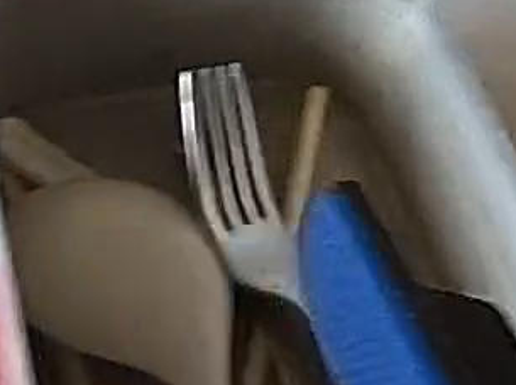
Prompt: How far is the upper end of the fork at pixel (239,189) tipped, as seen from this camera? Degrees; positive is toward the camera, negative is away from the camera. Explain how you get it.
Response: Ends: upper (197,67); lower (279,312)
Axis, lower to upper (right, down, forward): x=-0.32, y=-0.94, z=0.13
Result: -8

